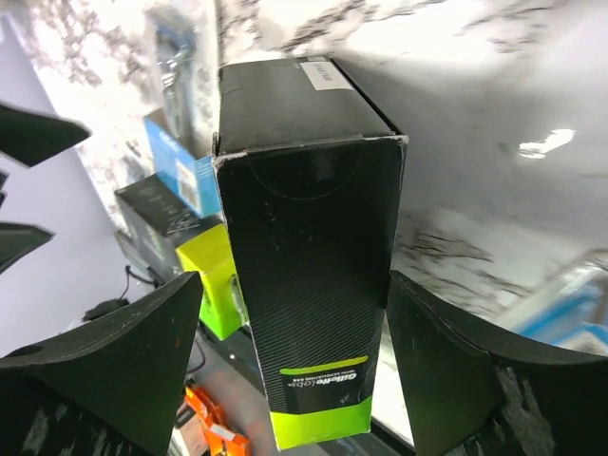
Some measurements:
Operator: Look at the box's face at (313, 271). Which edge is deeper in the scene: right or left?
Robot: right
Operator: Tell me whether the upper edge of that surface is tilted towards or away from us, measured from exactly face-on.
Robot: towards
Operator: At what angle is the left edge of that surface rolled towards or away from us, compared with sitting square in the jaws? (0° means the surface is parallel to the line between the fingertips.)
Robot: 6° towards
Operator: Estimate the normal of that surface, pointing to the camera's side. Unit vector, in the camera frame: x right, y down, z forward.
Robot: x=0.11, y=0.58, z=-0.81
